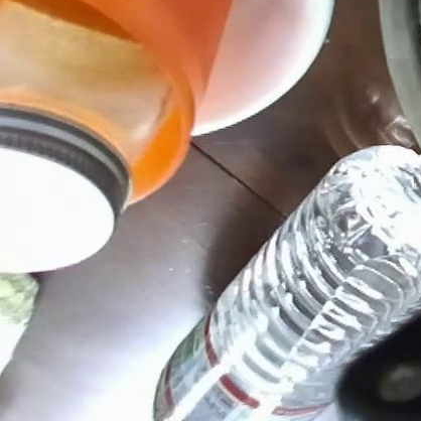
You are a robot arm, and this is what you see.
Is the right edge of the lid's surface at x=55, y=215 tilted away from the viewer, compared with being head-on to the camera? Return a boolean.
False

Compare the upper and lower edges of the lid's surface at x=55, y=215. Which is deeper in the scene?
Lower

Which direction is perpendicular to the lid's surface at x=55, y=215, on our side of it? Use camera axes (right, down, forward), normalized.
x=-0.13, y=0.69, z=-0.71

